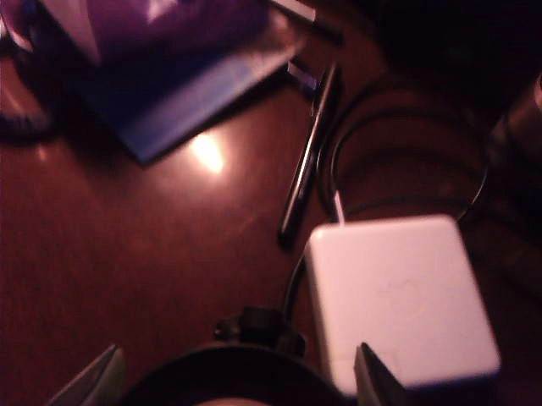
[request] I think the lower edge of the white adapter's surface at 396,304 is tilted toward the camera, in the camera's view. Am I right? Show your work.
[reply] Normal (right, down, forward): x=0.07, y=-0.43, z=-0.90
Result: yep
